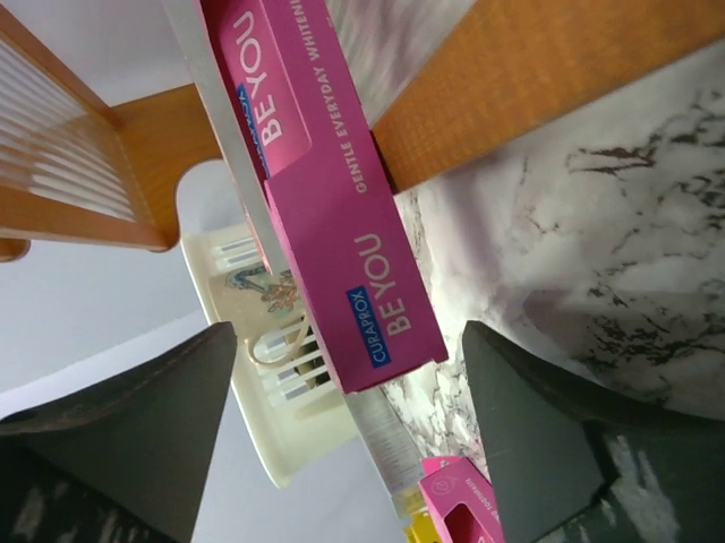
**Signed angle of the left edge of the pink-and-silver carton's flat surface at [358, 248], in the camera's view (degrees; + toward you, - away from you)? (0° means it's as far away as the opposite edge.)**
6

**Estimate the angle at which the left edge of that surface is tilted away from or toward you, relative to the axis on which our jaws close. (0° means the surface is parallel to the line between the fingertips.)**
toward by 7°

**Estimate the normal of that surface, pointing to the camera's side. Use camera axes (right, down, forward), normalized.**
x=0.12, y=-0.02, z=-0.99

